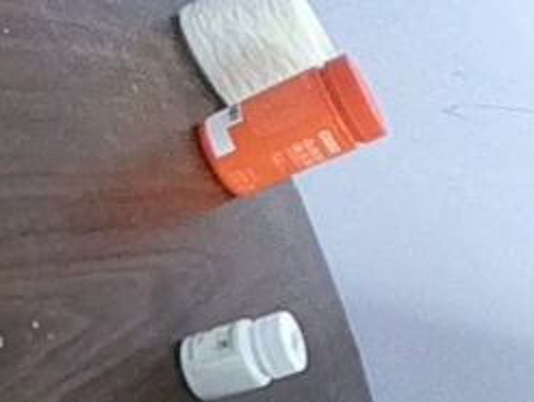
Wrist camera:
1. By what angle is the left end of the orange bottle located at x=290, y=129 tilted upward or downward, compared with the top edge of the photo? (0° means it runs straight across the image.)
Down by 27 deg
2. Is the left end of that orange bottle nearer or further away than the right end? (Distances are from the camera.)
Further away
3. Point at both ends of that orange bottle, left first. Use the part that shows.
x=213, y=169 and x=369, y=90
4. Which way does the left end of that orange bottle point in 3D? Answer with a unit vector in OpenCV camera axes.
(-0.86, 0.43, 0.26)
